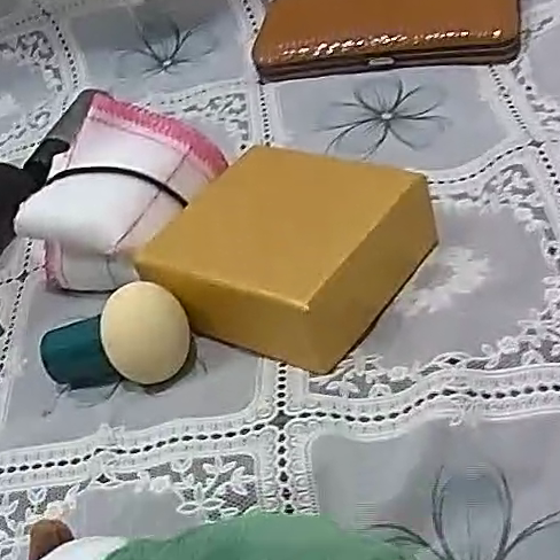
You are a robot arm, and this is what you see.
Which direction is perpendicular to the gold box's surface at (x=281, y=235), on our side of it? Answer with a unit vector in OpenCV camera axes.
(-0.24, -0.74, -0.63)
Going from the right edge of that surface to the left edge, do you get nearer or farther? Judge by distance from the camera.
Farther
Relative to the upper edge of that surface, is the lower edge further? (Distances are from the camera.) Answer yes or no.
No
